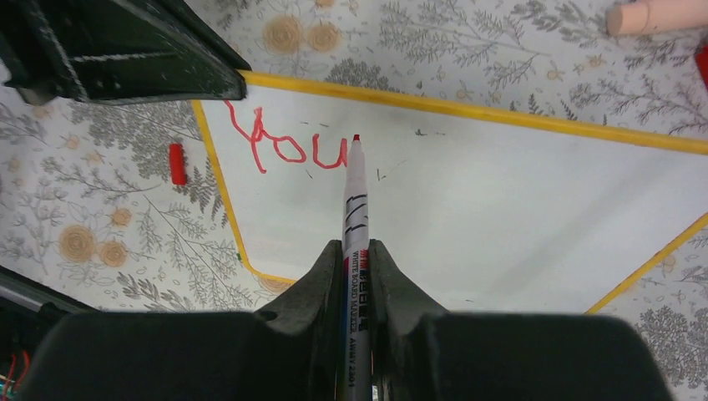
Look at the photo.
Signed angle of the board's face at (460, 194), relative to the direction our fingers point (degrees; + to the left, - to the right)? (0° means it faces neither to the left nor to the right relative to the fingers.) 11
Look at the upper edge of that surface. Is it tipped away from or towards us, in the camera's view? towards
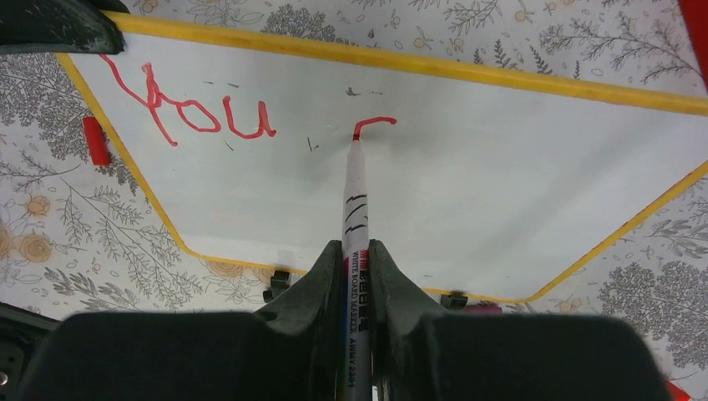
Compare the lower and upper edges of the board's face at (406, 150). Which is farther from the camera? lower
